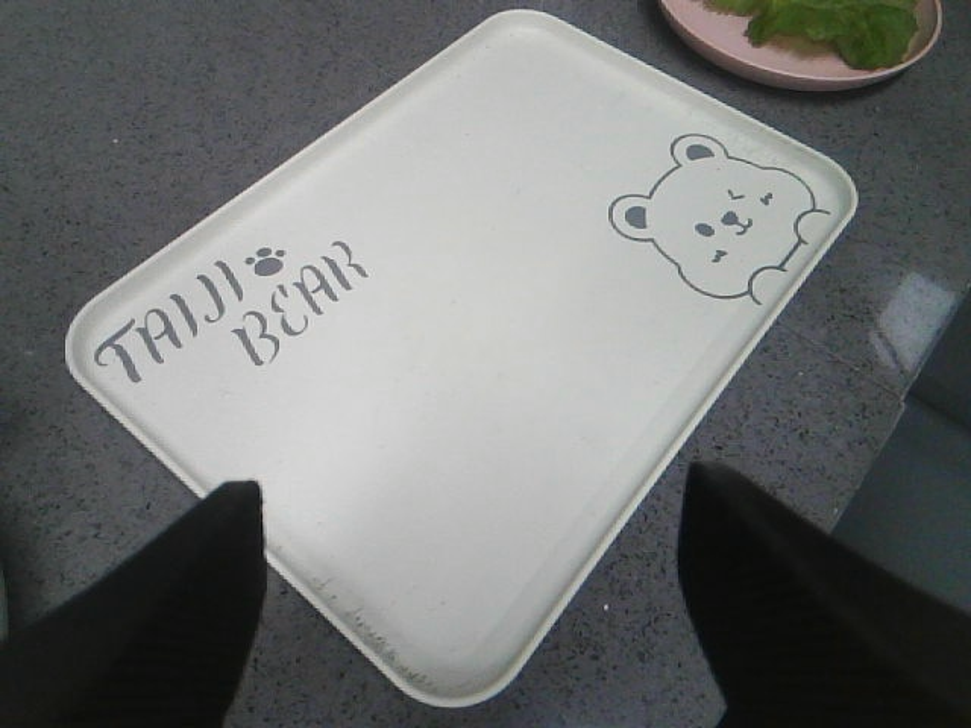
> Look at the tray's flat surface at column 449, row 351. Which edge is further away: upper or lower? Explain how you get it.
Normal (right, down, forward): (0.06, -0.51, -0.86)
Result: Upper.
